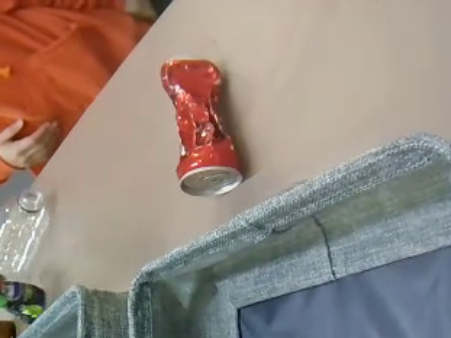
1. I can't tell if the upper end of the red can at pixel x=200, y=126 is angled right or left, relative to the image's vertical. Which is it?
Left
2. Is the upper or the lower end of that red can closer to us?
Lower
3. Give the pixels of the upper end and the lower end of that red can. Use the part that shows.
x=187, y=57 and x=211, y=195
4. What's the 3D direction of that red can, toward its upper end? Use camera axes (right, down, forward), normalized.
(-0.12, -0.85, 0.51)
